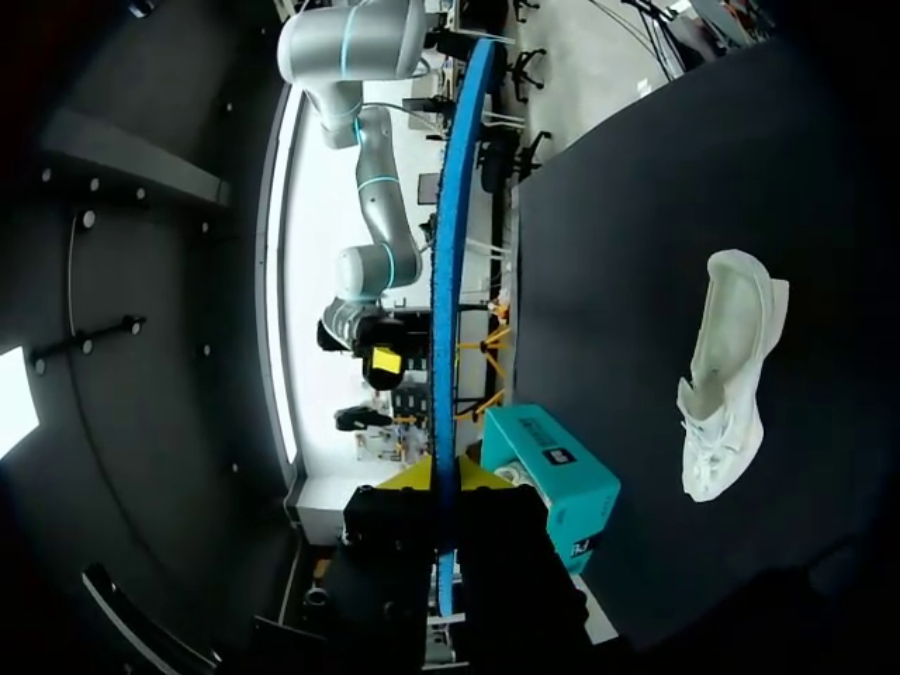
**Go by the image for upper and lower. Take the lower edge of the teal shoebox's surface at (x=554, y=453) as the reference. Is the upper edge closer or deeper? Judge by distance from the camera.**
Deeper.

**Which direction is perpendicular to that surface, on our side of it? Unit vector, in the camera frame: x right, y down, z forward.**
x=0.02, y=-0.98, z=-0.18

